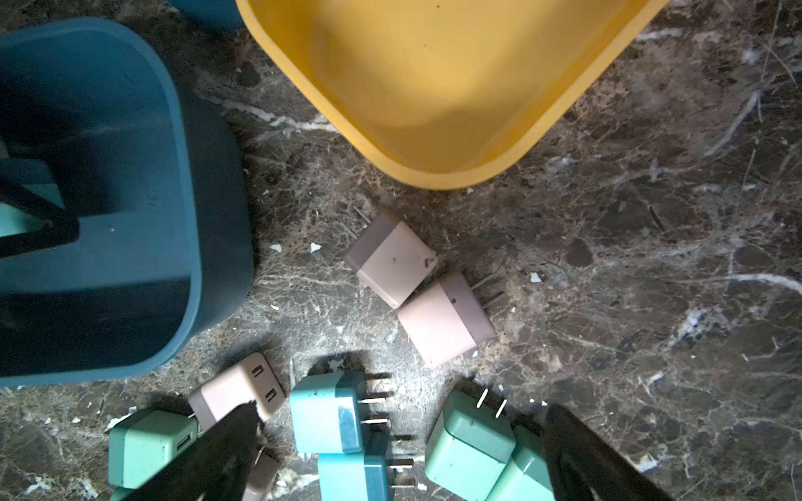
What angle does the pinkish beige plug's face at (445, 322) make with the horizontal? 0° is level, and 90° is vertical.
3 deg.

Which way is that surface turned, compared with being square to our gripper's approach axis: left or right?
Left.

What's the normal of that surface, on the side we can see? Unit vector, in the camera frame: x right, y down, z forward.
x=-0.14, y=0.05, z=-0.99

